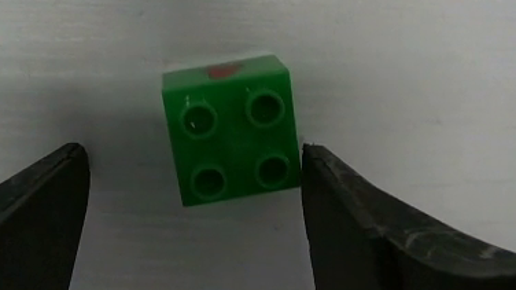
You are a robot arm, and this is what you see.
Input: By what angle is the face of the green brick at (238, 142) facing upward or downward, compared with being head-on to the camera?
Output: 19° downward
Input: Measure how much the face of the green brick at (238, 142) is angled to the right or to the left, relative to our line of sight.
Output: 5° to the right
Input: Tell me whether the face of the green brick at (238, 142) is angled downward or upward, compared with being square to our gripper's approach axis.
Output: upward
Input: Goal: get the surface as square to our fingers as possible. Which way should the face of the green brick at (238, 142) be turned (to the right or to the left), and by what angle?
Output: turn it 3° to the left
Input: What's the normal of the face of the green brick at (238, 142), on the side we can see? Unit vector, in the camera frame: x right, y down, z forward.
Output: (0.12, 0.33, -0.94)
